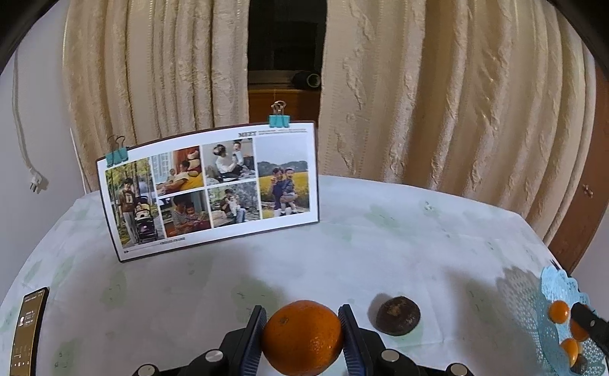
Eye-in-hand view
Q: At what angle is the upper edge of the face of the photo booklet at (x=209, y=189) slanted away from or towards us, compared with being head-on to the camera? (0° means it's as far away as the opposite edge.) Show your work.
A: Normal (right, down, forward): (0.35, 0.14, -0.93)
Result: Towards by 8 deg.
